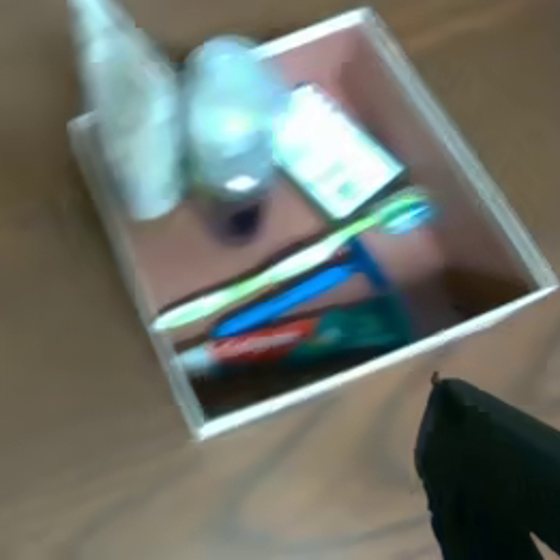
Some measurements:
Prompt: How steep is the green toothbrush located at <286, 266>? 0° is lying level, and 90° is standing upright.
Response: 7°

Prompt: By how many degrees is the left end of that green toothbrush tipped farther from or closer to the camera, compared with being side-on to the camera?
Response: 8° closer to the camera

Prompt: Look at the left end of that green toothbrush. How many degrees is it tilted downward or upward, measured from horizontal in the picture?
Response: 27° downward

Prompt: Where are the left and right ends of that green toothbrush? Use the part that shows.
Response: <155, 332> and <427, 195>

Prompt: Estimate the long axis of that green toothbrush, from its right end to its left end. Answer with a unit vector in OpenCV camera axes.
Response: [-0.88, 0.46, -0.11]

